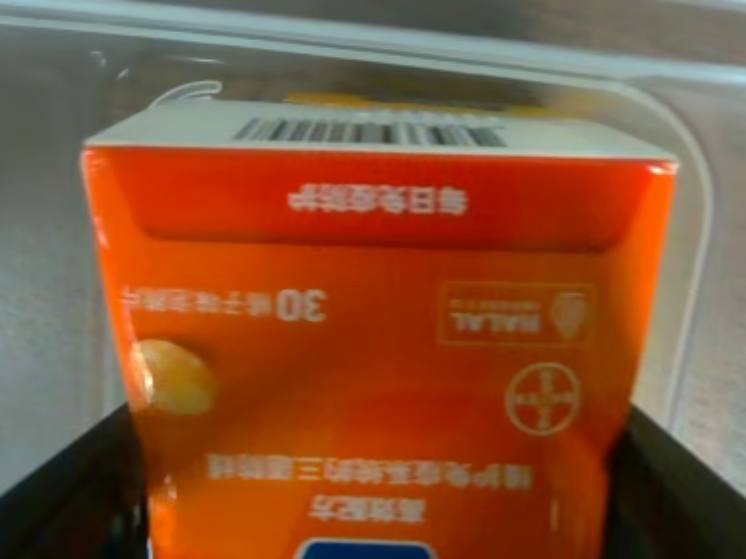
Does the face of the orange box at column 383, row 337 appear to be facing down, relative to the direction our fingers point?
no
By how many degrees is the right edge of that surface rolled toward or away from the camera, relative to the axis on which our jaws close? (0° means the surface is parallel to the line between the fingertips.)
2° toward the camera
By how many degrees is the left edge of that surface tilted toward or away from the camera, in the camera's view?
1° toward the camera
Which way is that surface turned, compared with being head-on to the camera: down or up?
down
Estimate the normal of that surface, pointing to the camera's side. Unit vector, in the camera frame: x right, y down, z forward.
(0.00, 0.28, -0.96)
